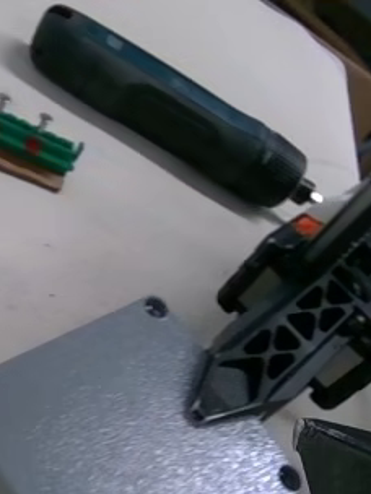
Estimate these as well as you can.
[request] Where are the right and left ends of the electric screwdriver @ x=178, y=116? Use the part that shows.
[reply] x=315, y=206 and x=38, y=25
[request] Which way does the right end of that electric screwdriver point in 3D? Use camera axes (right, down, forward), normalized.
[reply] x=0.80, y=0.49, z=0.35
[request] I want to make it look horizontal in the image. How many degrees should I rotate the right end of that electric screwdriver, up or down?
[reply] turn it up by 33 deg
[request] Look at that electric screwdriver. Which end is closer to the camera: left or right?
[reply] the left end
